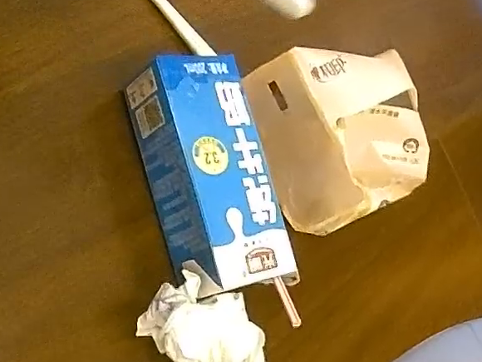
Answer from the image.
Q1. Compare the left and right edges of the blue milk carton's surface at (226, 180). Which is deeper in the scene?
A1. Right.

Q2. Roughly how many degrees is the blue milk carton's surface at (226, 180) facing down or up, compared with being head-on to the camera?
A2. 18 deg up.

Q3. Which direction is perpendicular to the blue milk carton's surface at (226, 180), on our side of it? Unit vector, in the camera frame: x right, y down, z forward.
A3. [0.56, -0.26, -0.78]

